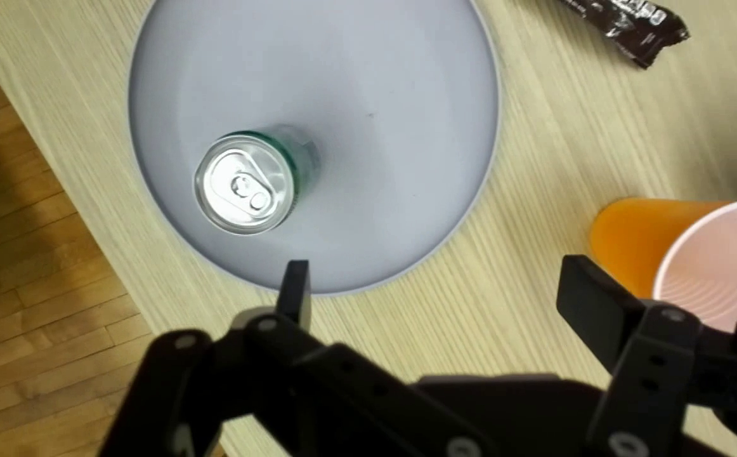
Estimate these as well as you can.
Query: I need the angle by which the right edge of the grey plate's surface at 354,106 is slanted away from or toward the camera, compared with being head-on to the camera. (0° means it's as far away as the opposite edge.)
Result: Toward by 4 degrees
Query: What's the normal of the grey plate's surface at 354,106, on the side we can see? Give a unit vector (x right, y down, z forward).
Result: x=-0.04, y=0.18, z=-0.98
